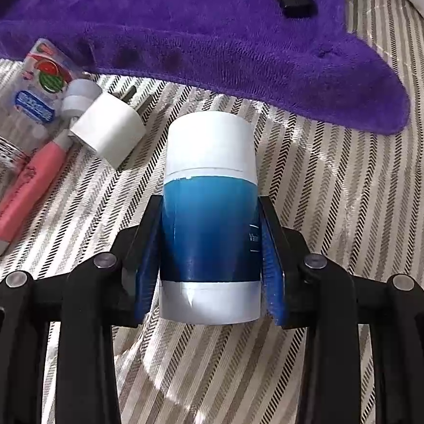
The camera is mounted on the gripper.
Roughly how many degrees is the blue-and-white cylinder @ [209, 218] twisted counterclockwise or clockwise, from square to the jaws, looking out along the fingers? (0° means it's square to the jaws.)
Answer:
2 degrees clockwise
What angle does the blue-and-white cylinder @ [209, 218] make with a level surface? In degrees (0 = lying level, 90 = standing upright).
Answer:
4 degrees
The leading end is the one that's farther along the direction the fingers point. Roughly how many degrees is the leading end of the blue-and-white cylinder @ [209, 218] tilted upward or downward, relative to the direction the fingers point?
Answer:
49 degrees upward
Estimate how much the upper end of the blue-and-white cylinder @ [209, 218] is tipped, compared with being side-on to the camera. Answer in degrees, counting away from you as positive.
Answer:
10
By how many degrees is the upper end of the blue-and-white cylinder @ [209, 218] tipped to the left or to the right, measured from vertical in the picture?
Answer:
2 degrees to the right
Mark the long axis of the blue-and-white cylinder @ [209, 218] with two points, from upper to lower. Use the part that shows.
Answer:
[212, 111] and [206, 324]
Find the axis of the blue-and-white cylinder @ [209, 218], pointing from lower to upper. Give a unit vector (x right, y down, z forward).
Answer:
x=0.02, y=-0.99, z=0.17
